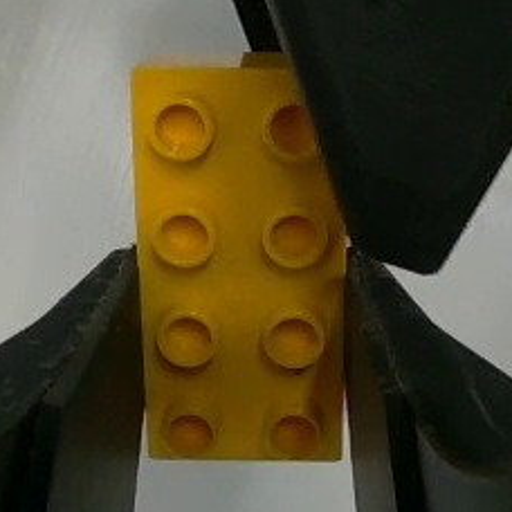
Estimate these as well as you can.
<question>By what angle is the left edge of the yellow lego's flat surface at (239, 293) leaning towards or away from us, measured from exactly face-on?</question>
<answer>2 degrees away from us</answer>
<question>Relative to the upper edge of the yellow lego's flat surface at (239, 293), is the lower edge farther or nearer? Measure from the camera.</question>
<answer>farther</answer>
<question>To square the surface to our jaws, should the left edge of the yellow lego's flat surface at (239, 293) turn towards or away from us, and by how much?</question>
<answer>turn it 1 degree away from us</answer>
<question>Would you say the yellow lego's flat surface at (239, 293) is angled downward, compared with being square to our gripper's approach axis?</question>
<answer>no</answer>
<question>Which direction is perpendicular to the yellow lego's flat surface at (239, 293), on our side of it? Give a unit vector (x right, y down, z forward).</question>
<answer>[-0.01, 0.33, -0.94]</answer>
